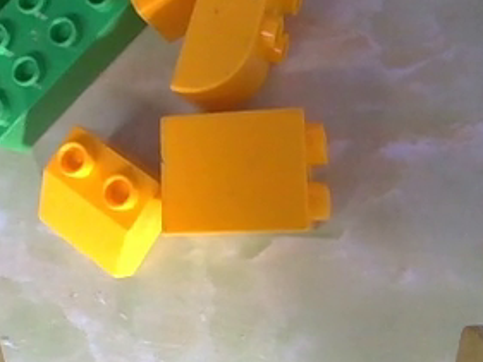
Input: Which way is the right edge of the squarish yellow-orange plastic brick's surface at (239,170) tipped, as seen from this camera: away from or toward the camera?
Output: toward the camera
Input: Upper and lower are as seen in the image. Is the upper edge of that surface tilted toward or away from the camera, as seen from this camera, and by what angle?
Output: away from the camera by 5 deg
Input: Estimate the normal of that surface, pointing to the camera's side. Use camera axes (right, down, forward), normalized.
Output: (-0.16, -0.08, -0.98)
